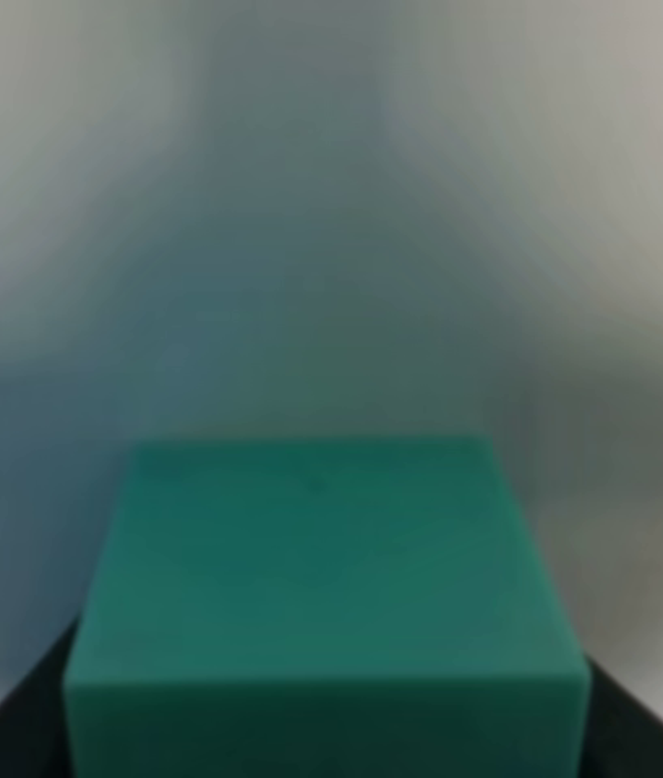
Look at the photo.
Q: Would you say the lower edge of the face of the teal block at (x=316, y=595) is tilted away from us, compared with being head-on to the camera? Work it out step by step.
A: Normal (right, down, forward): x=0.02, y=-0.87, z=-0.49
Result: No.
